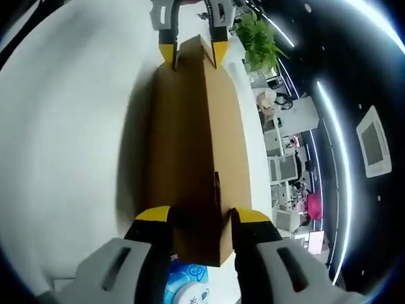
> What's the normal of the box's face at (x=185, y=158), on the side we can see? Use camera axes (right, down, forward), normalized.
(-0.55, -0.21, -0.81)
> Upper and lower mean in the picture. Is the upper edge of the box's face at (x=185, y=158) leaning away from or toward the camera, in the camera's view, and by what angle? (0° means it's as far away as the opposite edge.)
13 deg away
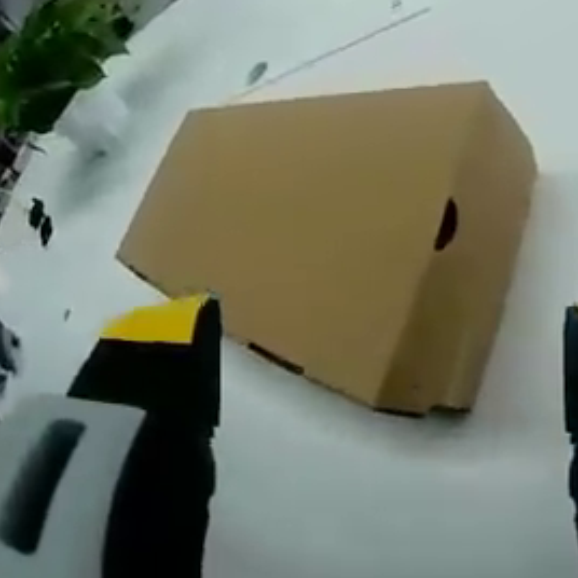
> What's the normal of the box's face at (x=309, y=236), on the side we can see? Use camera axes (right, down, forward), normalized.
(-0.67, -0.32, -0.67)
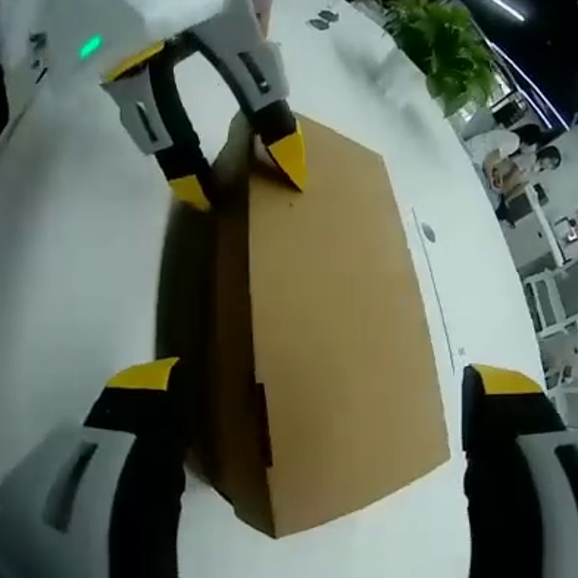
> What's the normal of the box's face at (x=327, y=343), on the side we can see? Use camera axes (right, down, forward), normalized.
(0.50, -0.34, -0.79)
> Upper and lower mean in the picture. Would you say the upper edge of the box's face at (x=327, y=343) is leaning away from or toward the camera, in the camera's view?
away
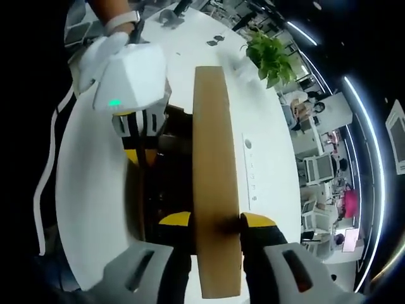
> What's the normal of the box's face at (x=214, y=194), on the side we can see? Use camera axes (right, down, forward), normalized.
(-0.05, -0.34, -0.94)
